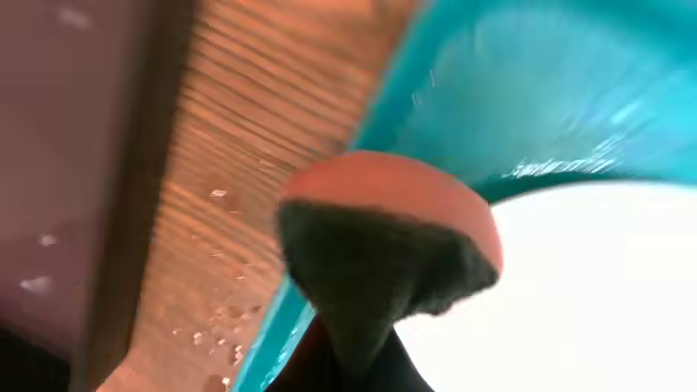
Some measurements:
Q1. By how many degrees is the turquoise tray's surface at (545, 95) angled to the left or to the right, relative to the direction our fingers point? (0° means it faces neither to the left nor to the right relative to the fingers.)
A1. 16° left

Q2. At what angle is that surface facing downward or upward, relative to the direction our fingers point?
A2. 10° up

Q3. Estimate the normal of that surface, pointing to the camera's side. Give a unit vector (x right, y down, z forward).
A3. (-0.27, 0.27, -0.92)

